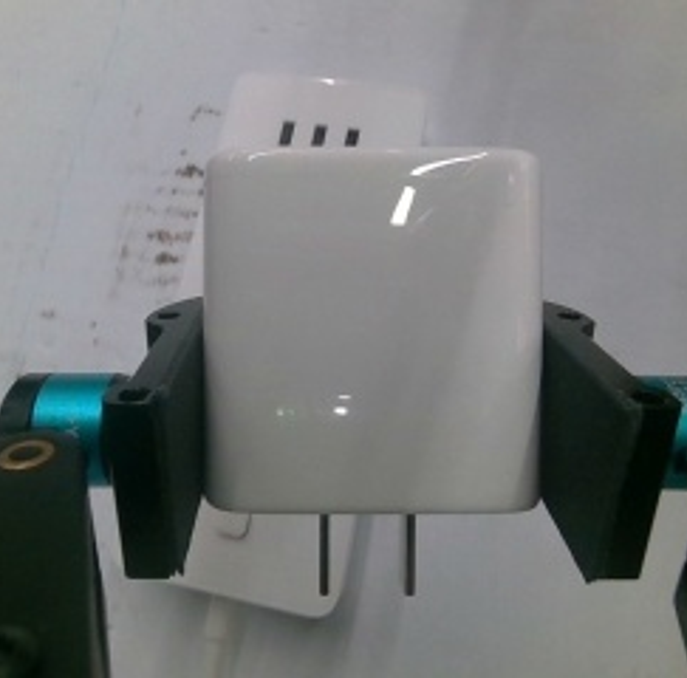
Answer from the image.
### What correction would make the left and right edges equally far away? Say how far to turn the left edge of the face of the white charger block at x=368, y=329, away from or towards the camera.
Turn it 6° away from the camera.

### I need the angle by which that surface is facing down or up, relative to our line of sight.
2° down.

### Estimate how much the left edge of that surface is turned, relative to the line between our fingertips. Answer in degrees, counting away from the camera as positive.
0

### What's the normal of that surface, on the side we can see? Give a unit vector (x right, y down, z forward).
[0.06, 0.04, -1.00]

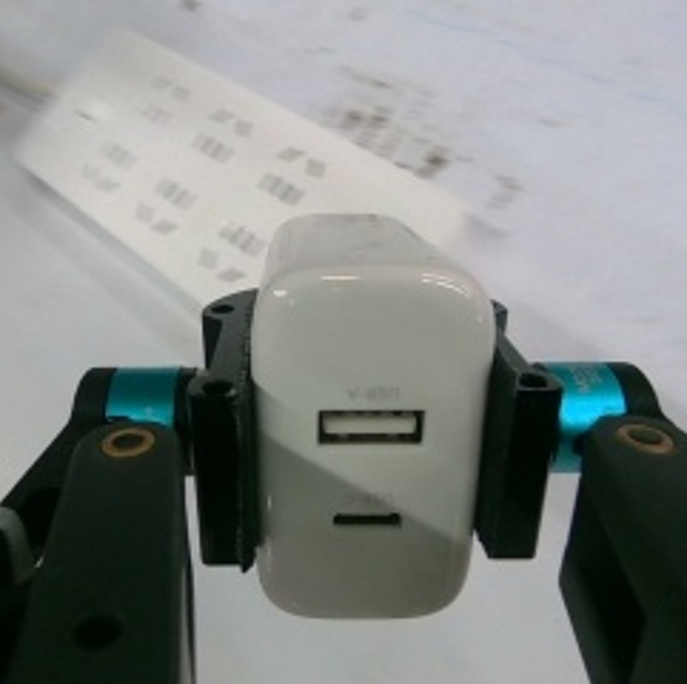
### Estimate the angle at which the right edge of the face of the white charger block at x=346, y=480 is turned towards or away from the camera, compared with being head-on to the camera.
5° away.

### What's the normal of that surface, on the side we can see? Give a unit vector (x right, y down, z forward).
[0.08, 0.28, -0.95]

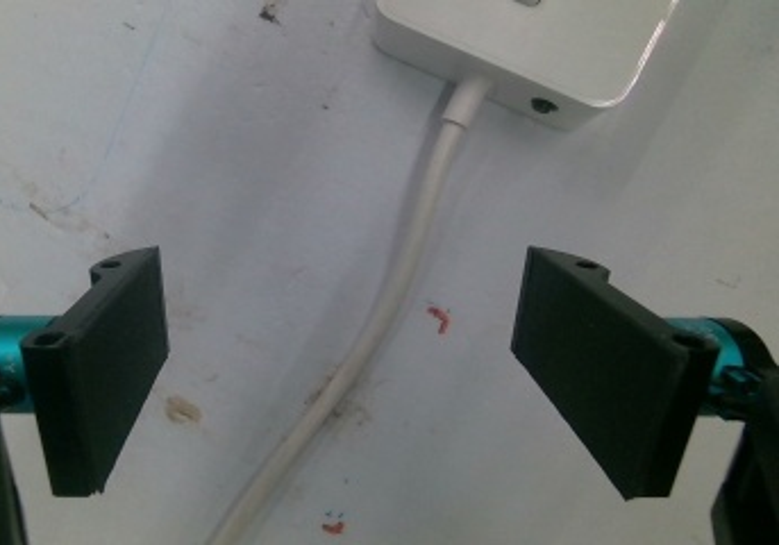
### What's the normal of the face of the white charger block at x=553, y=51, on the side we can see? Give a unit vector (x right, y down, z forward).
[0.05, 0.05, -1.00]

